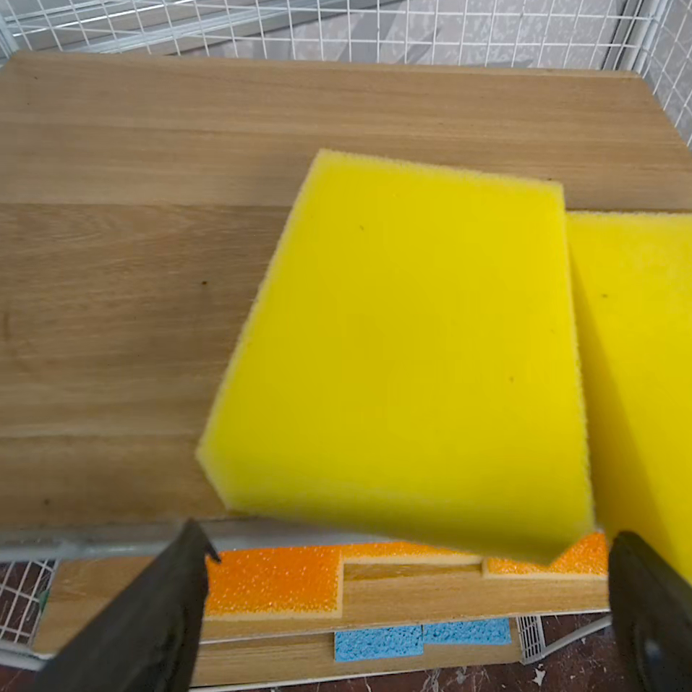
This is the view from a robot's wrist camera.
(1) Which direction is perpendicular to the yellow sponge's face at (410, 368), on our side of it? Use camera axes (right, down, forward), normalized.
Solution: [-0.06, -0.56, -0.83]
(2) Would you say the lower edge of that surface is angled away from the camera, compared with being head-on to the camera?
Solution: no
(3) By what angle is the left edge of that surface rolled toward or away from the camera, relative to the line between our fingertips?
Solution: toward the camera by 2 deg
